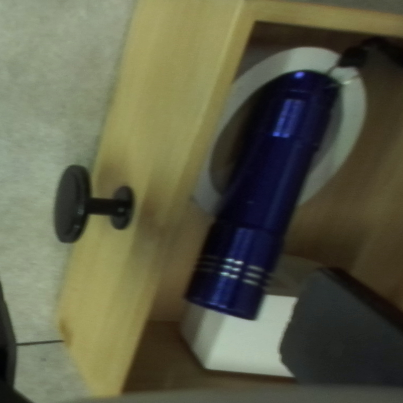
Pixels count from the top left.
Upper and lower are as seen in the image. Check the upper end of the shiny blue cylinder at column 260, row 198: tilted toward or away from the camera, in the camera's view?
Away.
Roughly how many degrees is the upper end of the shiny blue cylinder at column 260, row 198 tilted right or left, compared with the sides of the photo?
Right by 21 deg.
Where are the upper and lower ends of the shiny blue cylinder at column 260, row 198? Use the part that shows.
column 308, row 70 and column 217, row 311
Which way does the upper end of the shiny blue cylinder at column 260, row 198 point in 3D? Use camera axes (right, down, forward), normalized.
x=0.29, y=-0.94, z=0.20
